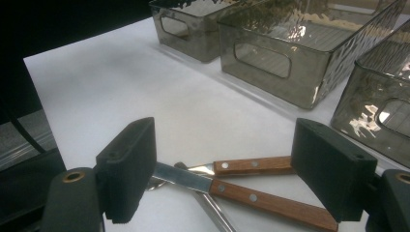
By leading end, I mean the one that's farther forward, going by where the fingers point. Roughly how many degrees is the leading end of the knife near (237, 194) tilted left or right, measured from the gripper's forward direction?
68 deg left
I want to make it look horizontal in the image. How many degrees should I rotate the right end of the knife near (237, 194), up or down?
turn it 17 deg up
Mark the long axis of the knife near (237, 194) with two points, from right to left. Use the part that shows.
(337, 224) and (154, 169)
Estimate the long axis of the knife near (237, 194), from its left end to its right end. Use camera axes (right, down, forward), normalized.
(0.93, 0.18, -0.32)
